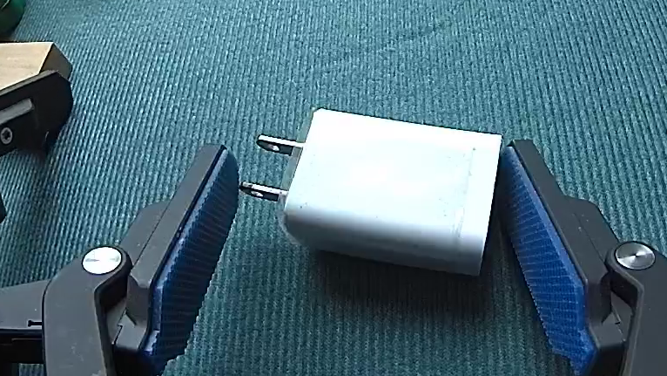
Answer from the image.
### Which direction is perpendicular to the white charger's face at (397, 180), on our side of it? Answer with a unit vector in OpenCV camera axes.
x=-0.17, y=-0.32, z=-0.93

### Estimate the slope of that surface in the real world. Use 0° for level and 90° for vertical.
6°

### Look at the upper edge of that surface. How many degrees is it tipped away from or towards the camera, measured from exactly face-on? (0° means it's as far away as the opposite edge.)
away from the camera by 19°

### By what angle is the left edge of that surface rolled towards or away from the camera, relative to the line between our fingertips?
away from the camera by 7°

